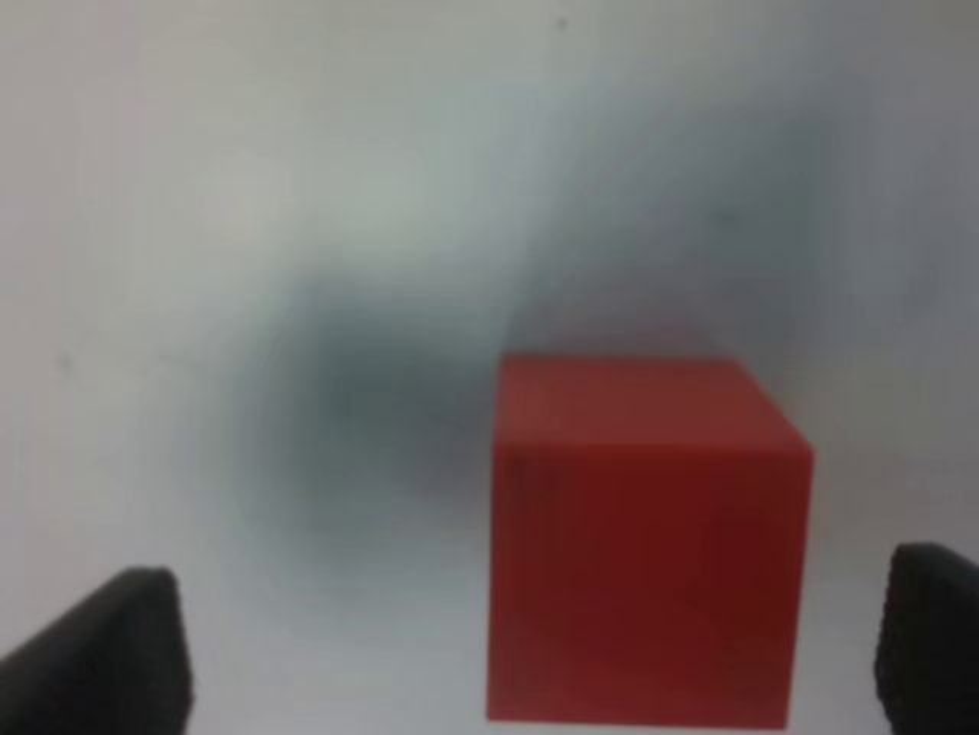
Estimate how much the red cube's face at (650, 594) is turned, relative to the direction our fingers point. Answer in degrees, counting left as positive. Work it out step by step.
Normal (right, down, forward): (-0.01, 0.21, -0.98)
Fingers: (-0.03, -0.38, 0.92)
Result: 2
